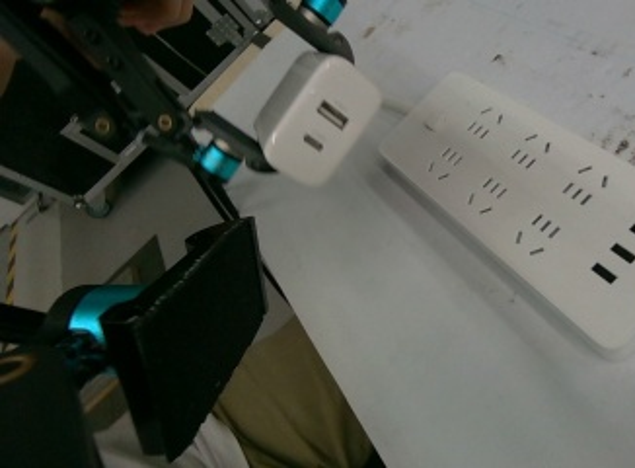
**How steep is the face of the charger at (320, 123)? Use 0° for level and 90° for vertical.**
68 degrees

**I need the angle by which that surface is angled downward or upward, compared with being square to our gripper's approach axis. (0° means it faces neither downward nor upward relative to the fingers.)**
downward by 6 degrees

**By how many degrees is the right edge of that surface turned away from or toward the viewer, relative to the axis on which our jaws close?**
away from the viewer by 20 degrees

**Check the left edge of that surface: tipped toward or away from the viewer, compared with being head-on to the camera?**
toward the viewer

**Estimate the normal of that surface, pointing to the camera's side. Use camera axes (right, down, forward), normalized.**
[0.15, 0.38, -0.91]

